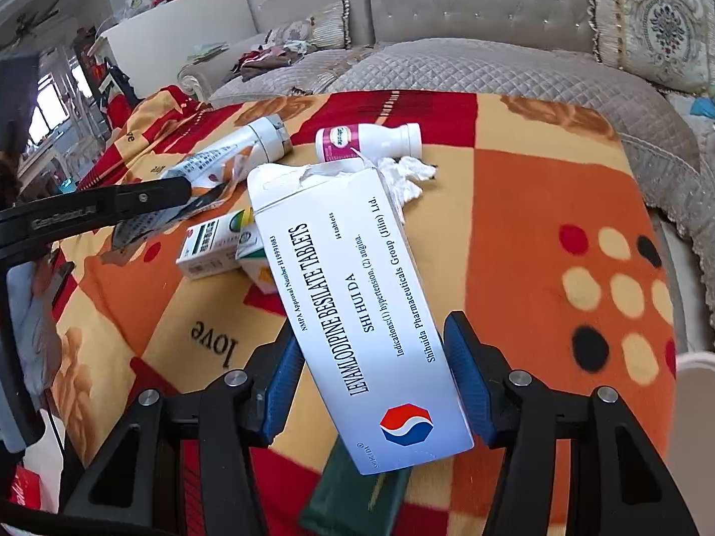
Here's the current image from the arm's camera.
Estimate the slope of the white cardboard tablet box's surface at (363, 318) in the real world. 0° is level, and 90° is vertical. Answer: 39°.
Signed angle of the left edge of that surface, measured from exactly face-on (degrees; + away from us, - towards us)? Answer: 5
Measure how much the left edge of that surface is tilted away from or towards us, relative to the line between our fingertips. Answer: 4° away from us.
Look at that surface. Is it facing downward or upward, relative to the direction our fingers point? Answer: Upward.
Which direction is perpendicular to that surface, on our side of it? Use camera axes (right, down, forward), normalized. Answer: [-0.11, 0.01, -0.99]
